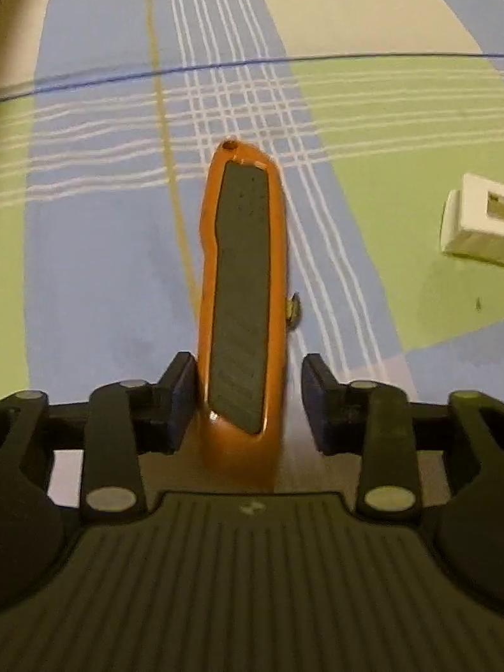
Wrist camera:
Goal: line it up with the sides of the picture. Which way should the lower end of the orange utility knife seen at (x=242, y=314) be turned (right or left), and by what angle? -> turn it 2 deg right
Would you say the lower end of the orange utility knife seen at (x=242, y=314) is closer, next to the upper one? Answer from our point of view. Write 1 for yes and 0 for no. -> 1
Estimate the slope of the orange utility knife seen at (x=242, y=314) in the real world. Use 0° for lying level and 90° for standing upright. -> 2 deg
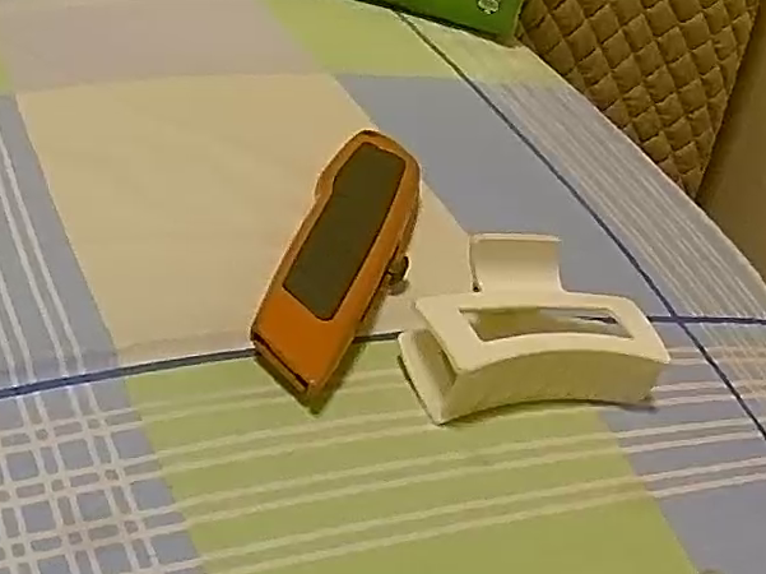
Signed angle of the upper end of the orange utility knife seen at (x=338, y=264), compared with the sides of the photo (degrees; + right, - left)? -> 24
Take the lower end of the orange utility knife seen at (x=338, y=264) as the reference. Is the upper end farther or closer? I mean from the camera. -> farther
